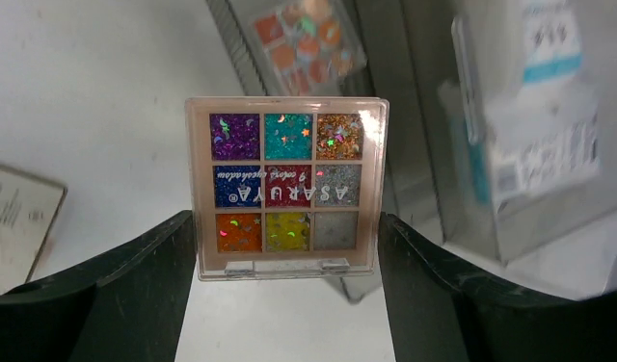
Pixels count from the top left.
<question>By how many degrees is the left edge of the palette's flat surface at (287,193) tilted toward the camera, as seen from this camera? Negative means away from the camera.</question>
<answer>3</answer>
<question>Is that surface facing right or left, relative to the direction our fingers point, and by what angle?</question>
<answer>Right by 7 degrees</answer>
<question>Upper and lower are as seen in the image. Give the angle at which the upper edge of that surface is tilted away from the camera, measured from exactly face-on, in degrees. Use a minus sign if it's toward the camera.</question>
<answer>-16</answer>
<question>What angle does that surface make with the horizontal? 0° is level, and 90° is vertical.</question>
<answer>19 degrees</answer>
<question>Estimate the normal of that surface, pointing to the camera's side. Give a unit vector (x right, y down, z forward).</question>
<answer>[0.11, 0.25, -0.96]</answer>
